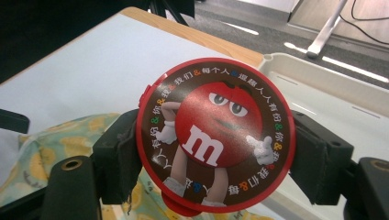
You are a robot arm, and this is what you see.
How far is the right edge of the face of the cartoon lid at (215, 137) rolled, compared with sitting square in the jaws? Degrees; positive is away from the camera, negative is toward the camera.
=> -1
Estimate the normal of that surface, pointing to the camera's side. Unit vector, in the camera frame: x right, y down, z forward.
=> [0.00, -0.25, -0.97]
